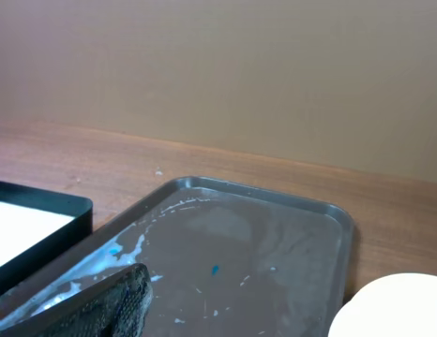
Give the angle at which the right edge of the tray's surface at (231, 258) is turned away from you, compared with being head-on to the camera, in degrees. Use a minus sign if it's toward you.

-3

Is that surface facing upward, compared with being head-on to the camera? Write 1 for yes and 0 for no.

1

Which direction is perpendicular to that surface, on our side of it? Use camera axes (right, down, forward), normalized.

[-0.02, -0.90, -0.44]

